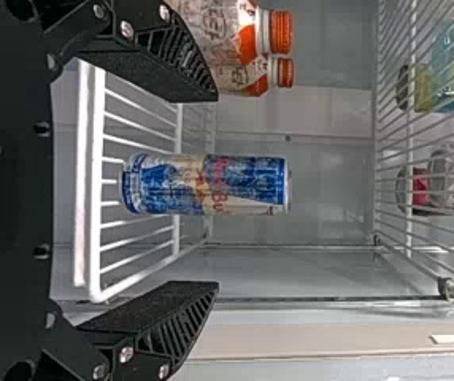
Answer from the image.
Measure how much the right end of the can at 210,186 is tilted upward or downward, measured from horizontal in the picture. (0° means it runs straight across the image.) up by 1°
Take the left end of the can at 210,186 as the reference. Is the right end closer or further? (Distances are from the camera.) closer
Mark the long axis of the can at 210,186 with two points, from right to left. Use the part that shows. 288,184 and 120,188
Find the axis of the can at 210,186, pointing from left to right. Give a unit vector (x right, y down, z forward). [0.98, -0.03, -0.19]
